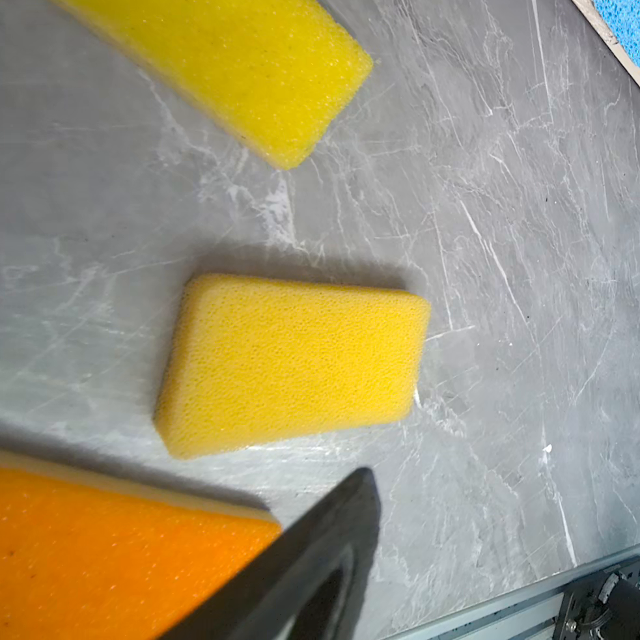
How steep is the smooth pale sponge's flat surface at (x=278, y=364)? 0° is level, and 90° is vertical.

1 degree

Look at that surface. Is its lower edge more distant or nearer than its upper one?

more distant

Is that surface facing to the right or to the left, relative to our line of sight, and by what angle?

22 degrees to the right

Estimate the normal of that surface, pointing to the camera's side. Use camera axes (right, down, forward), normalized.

x=0.41, y=0.22, z=-0.88

